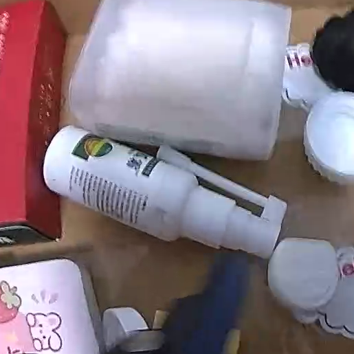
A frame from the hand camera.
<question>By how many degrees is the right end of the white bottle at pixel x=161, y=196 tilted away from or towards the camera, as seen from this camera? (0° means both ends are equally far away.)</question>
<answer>towards by 4°</answer>
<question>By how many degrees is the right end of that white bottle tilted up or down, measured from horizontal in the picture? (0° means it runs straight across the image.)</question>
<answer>down by 17°</answer>
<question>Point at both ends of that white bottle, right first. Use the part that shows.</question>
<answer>x=280, y=230 and x=44, y=157</answer>
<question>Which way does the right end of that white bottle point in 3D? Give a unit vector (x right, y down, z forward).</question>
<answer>(0.96, 0.28, -0.04)</answer>
